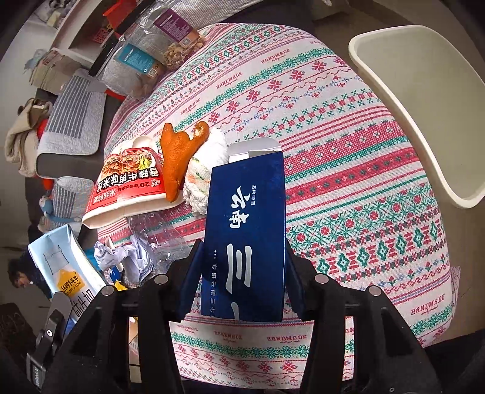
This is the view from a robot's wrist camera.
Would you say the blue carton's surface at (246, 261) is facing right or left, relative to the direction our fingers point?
left
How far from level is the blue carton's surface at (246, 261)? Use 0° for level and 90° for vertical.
15°
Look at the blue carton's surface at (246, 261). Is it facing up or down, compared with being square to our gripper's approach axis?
up
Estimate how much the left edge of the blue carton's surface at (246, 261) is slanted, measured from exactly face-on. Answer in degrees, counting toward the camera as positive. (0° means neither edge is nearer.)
-23
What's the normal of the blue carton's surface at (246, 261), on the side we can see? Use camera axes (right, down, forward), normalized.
x=-0.41, y=-0.37, z=-0.83
